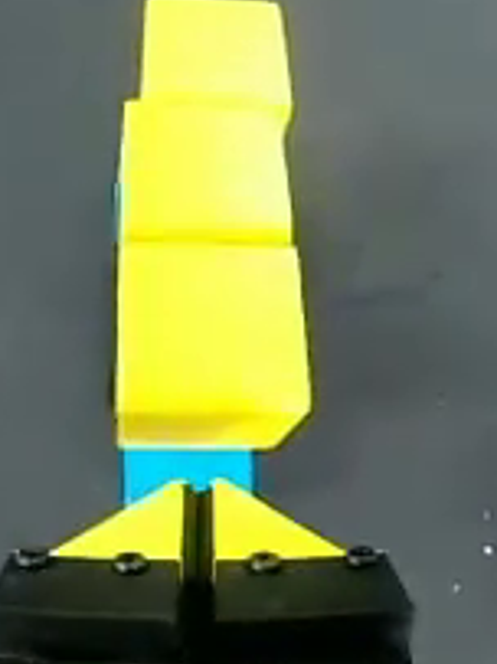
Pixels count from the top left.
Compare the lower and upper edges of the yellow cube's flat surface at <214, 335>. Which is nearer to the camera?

The lower edge.

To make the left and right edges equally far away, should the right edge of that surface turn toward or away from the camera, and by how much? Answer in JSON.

{"turn": "toward", "degrees": 7}

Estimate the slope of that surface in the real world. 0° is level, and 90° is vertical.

1°.

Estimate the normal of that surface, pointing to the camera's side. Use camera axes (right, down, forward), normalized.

[0.16, -0.33, -0.93]

